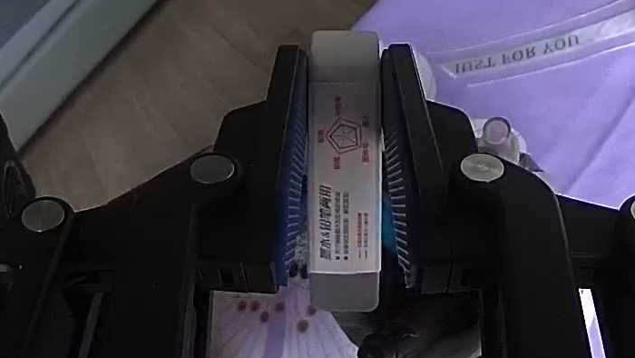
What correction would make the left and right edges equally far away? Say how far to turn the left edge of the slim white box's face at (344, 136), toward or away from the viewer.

0 degrees

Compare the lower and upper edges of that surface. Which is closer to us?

Lower

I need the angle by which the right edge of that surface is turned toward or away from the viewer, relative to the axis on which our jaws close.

0 degrees

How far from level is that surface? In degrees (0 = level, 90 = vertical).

33 degrees

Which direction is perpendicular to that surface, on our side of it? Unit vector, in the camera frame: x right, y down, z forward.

(-0.04, -0.21, -0.98)

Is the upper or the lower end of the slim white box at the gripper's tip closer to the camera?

Lower

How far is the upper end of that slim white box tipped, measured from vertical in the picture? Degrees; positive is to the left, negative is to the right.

1

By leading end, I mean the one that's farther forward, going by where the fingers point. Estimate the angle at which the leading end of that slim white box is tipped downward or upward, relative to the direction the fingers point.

38 degrees up

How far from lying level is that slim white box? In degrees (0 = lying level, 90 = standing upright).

16 degrees

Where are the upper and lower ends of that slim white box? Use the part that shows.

(343, 32) and (348, 313)

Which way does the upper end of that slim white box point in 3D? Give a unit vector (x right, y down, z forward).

(0.00, -0.98, 0.18)

